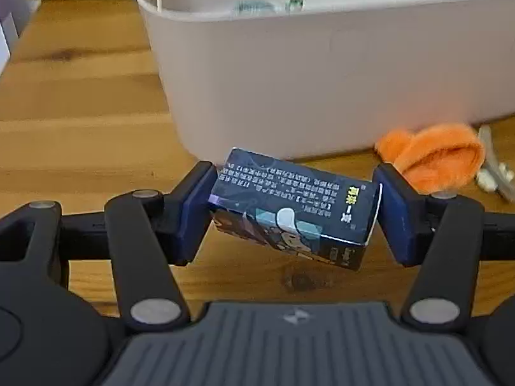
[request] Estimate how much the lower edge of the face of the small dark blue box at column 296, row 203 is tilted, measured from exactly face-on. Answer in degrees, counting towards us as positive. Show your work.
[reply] Normal (right, down, forward): [-0.08, -0.46, -0.88]
Result: 26
